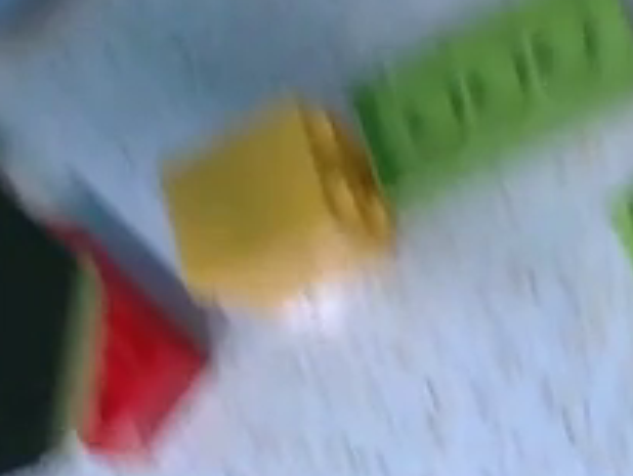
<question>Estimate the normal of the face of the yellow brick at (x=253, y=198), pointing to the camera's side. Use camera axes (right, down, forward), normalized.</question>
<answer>(-0.49, -0.19, -0.85)</answer>
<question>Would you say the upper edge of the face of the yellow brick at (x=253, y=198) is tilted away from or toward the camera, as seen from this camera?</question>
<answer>Away.</answer>
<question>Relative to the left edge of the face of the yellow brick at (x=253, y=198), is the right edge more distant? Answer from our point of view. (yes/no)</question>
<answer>No.</answer>
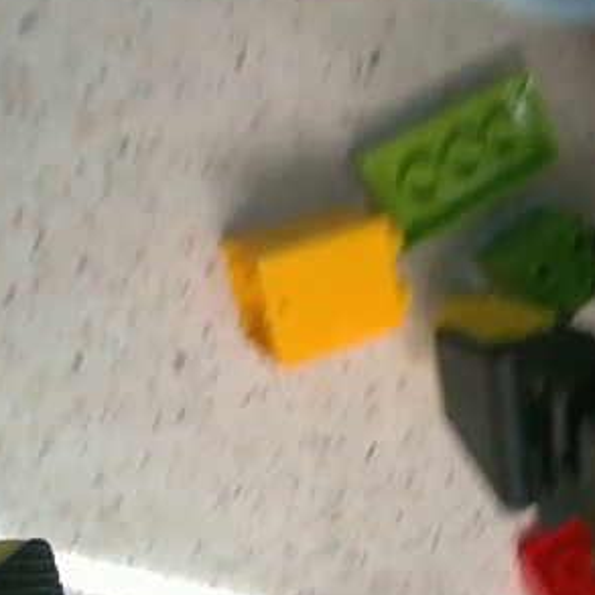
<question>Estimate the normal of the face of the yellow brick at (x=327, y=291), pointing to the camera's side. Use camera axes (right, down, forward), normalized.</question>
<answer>(0.35, 0.23, -0.91)</answer>
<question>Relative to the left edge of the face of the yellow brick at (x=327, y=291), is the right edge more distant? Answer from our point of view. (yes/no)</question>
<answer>Yes.</answer>
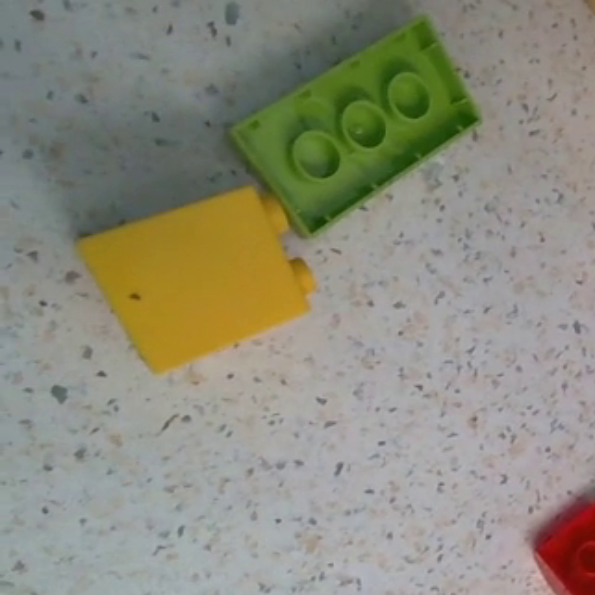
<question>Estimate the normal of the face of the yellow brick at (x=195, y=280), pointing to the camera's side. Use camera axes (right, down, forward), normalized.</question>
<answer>(0.24, 0.04, -0.97)</answer>
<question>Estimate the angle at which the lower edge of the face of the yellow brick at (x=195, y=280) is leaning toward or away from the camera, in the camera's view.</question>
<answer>1 degree away.</answer>
